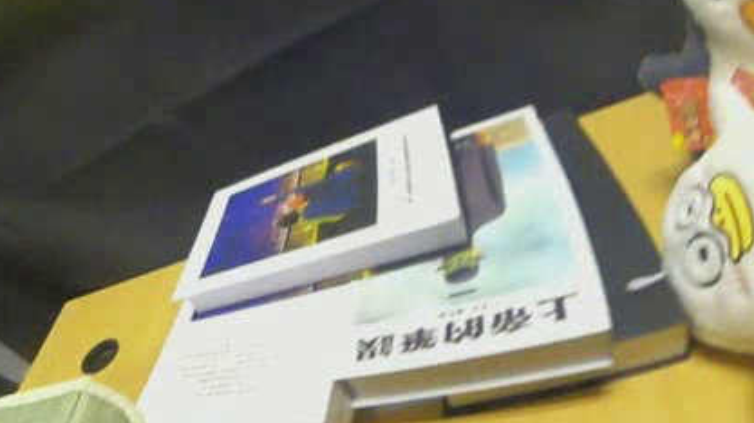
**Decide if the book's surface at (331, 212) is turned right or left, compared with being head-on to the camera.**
left

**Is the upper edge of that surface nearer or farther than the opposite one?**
farther

